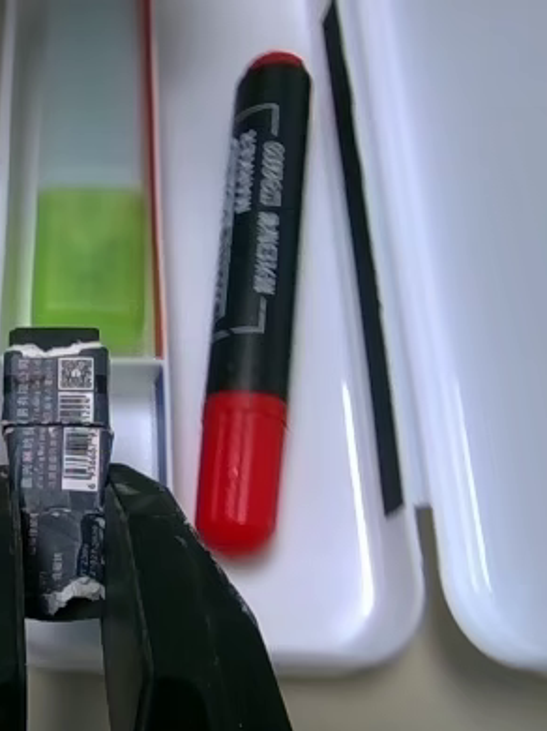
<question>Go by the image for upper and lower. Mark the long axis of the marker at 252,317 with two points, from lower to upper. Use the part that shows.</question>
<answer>230,554 and 276,52</answer>
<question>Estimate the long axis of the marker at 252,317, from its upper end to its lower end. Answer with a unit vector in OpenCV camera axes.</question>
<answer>[-0.06, 0.92, -0.39]</answer>
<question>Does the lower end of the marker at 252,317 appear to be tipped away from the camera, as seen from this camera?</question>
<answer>No</answer>
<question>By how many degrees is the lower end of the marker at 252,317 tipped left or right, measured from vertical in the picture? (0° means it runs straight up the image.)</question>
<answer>Left by 5 degrees</answer>
